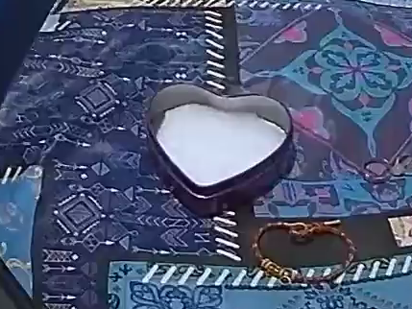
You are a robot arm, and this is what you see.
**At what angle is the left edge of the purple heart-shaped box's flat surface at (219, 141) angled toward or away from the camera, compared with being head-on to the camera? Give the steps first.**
Normal (right, down, forward): (0.01, -0.69, -0.72)
Result: Toward by 2°.

